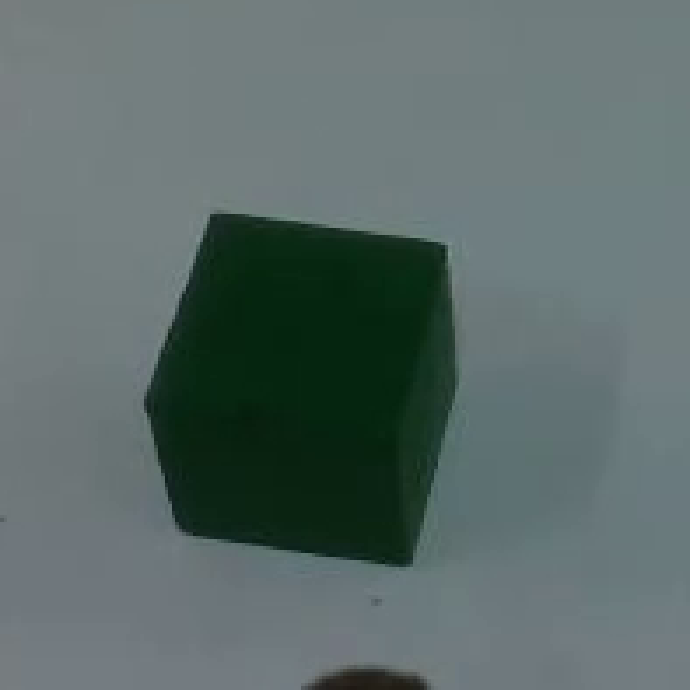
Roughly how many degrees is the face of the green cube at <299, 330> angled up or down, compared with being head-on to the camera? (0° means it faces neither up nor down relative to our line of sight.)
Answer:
38° up
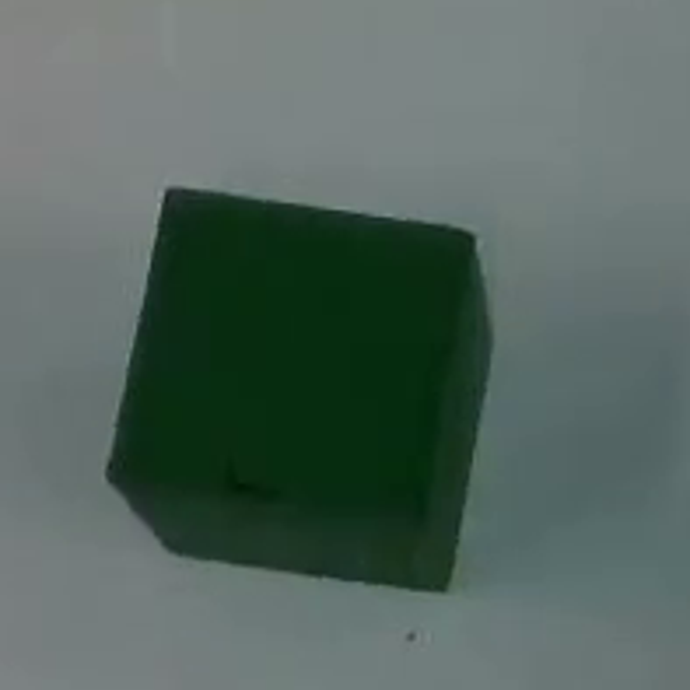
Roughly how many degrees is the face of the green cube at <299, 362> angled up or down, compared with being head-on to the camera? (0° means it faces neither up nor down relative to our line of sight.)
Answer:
20° up
